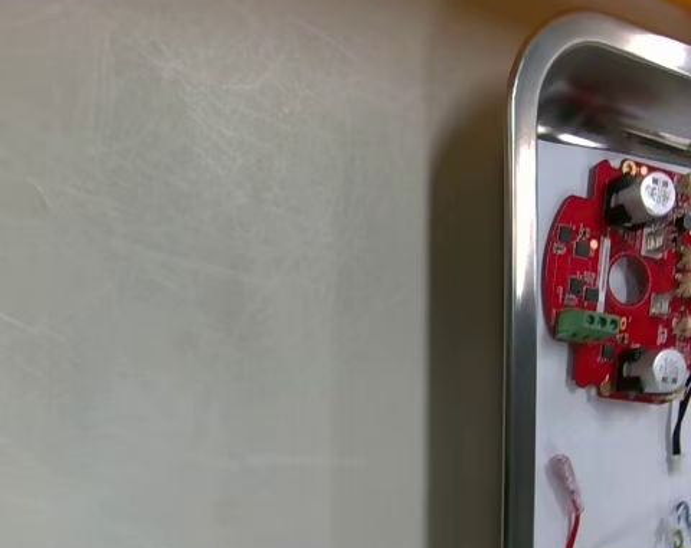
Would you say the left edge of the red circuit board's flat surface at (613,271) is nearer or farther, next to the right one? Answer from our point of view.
Nearer.
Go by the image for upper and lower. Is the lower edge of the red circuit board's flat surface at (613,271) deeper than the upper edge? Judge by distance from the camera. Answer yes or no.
No.
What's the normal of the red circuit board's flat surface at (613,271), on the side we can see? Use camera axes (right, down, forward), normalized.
(0.42, -0.14, -0.90)
